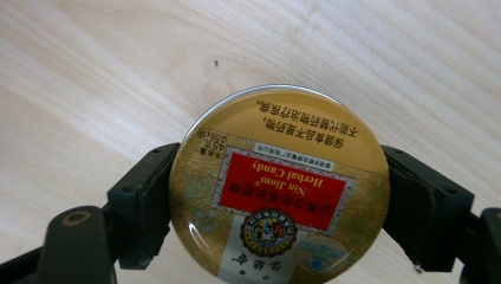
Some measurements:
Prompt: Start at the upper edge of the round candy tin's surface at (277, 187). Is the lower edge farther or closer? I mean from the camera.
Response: Farther

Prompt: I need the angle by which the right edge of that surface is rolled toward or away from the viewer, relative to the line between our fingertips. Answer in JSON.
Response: {"direction": "none", "degrees": 0}

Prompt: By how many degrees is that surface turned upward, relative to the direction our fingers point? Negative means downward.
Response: 6

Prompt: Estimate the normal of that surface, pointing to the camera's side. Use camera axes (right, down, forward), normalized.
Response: (0.00, 0.22, -0.98)

